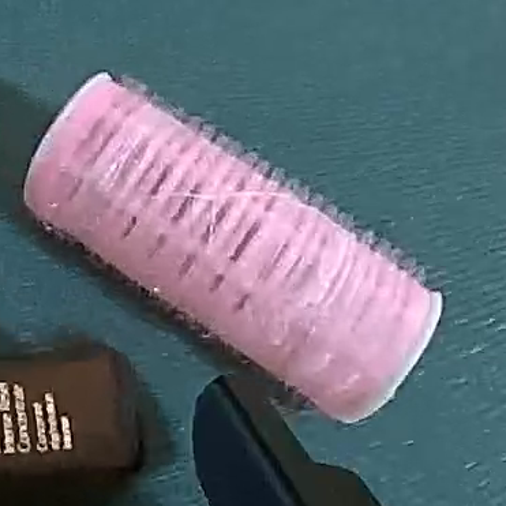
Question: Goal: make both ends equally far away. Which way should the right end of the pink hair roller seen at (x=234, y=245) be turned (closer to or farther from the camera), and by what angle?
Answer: Turn it closer to the camera by 4°.

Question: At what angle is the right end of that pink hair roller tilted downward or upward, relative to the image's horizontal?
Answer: Downward by 36°.

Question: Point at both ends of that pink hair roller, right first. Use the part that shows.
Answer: (x=410, y=374) and (x=53, y=119)

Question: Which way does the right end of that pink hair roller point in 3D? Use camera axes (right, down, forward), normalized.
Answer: (0.82, 0.57, 0.08)

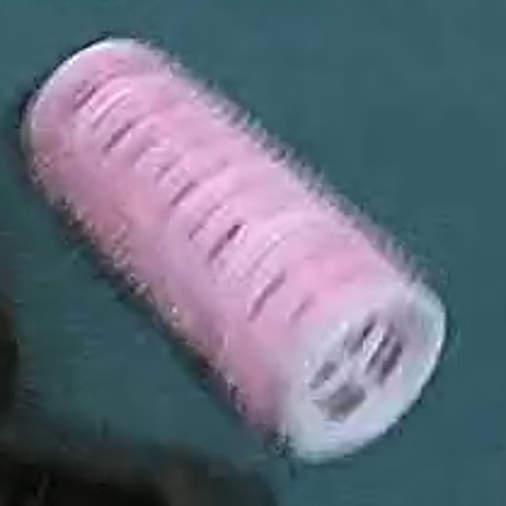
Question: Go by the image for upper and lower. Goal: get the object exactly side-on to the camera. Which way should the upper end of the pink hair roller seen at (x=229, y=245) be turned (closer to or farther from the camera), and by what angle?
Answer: Turn it closer to the camera by 38°.

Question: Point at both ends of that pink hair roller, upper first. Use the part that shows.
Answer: (x=56, y=72) and (x=399, y=421)

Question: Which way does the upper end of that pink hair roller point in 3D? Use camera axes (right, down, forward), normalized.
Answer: (-0.57, -0.57, 0.59)

